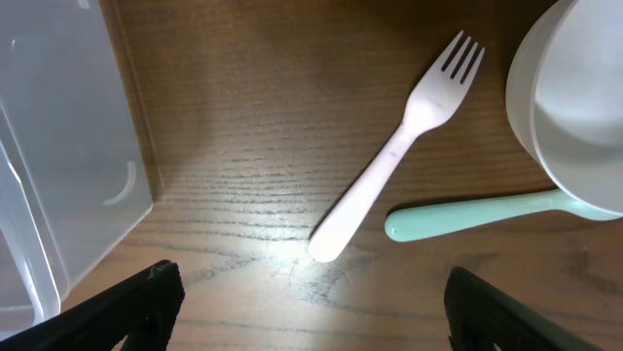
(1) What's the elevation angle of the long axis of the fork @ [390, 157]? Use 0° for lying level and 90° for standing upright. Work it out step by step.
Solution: Ends: upper [476, 39]; lower [315, 259]
Axis, lower to upper (right, down, forward): (0.50, -0.79, -0.36)
Up: (-0.06, 0.32, -0.95)
Result: 3°
